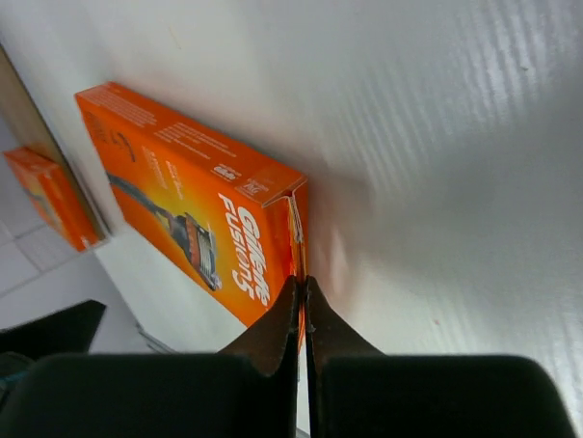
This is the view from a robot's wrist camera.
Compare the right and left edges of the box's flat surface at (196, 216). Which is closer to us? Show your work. Normal (right, down, forward): x=-0.70, y=0.45, z=-0.55
Result: Right
